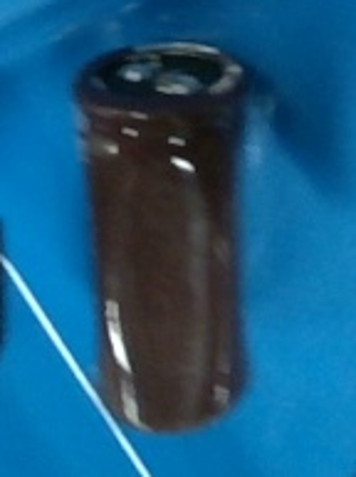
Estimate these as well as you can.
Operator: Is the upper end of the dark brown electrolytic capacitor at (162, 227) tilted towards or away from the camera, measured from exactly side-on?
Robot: towards
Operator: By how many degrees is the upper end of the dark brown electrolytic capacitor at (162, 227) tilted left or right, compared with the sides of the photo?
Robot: 4° left
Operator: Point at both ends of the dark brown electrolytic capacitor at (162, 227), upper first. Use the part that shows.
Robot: (150, 45) and (176, 429)
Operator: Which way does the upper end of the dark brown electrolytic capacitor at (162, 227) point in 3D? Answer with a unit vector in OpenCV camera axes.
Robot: x=-0.07, y=-0.87, z=-0.49
